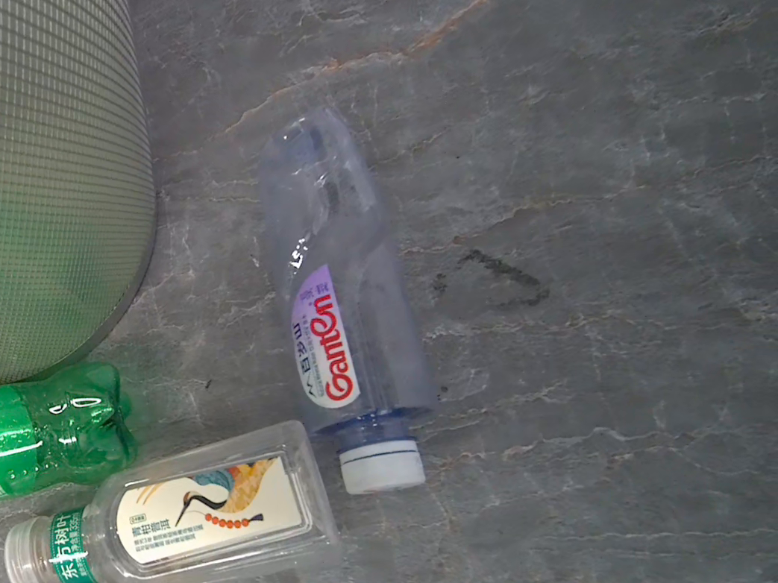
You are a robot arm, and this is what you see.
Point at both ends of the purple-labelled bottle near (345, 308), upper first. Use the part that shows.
(302, 116) and (385, 490)

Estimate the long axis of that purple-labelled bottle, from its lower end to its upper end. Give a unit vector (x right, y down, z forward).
x=-0.26, y=-0.89, z=0.37

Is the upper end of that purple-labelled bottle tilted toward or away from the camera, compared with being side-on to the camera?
away

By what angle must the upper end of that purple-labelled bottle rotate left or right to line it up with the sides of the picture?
turn it right by 12 deg

